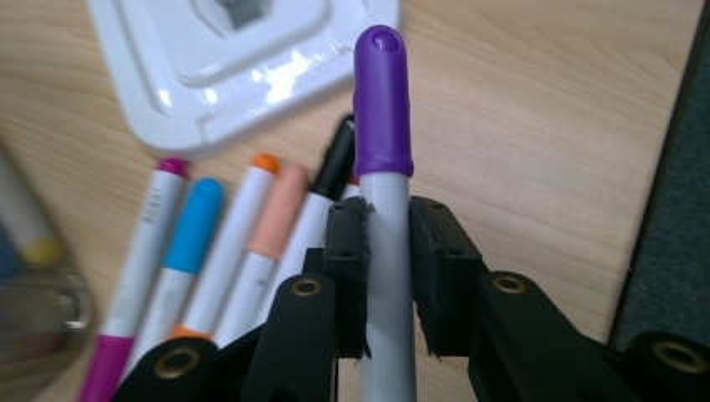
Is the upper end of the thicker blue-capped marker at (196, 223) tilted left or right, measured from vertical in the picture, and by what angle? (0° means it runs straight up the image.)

right by 19 degrees

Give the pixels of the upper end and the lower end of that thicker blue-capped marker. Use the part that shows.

(212, 179) and (180, 270)

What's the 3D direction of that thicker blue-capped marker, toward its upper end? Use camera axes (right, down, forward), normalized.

x=0.23, y=-0.94, z=0.24

